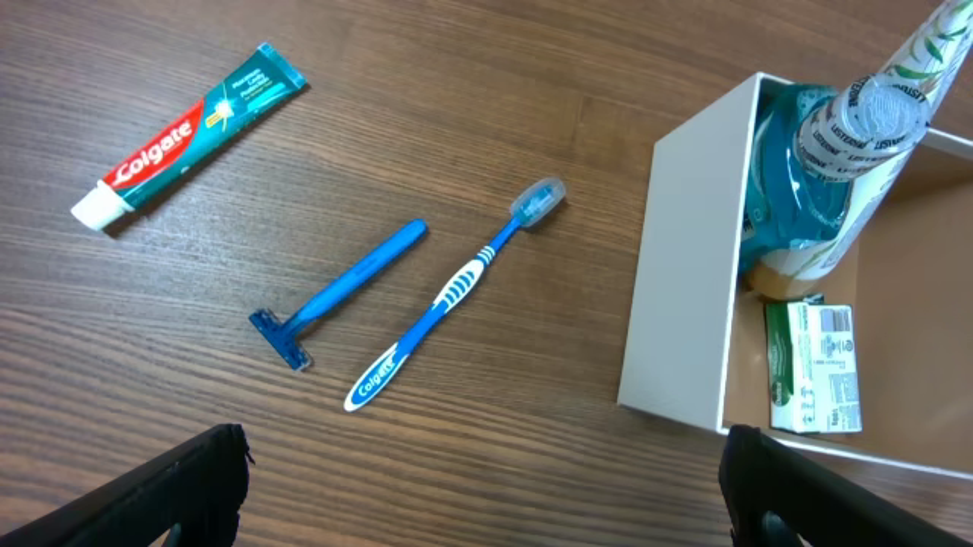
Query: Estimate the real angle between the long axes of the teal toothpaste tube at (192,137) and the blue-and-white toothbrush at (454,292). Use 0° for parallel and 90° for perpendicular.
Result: 4°
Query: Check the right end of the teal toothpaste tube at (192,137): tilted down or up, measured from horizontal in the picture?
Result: up
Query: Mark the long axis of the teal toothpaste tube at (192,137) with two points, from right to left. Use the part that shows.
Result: (289,59) and (84,224)
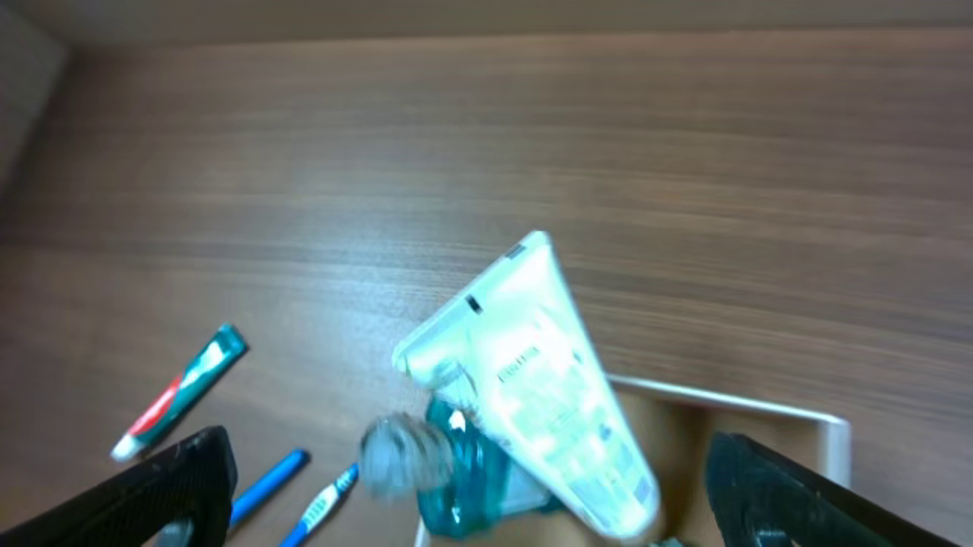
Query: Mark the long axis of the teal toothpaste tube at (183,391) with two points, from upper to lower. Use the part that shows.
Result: (240,333) and (116,460)
